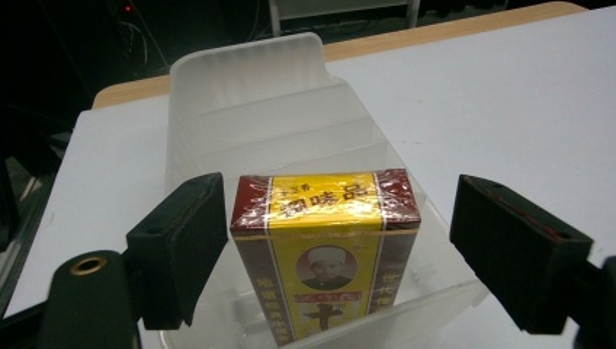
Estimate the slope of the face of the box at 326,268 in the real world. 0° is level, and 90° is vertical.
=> 84°
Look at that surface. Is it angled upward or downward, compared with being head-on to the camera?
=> down
